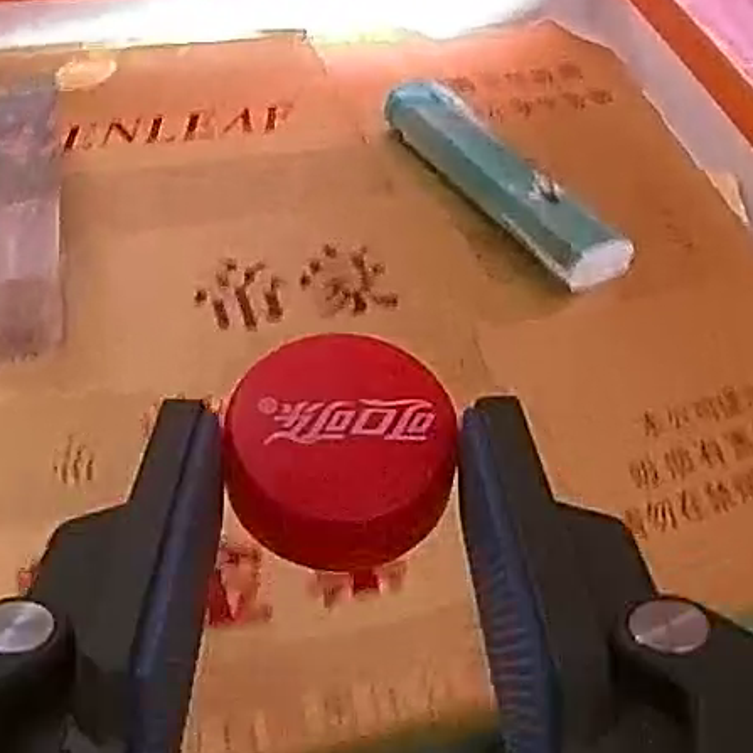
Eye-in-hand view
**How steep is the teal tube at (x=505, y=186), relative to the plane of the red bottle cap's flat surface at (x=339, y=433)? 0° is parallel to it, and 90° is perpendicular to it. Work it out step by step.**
Ends: left (x=393, y=87); right (x=616, y=285)
Axis, right to left (right, down, forward): x=-0.57, y=-0.67, z=0.49
Other normal: x=0.04, y=-0.43, z=-0.90
Result: 10°

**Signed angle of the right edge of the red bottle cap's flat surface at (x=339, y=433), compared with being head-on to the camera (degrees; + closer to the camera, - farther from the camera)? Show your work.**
Normal (right, down, forward): x=0.04, y=-0.43, z=-0.90
Result: -1

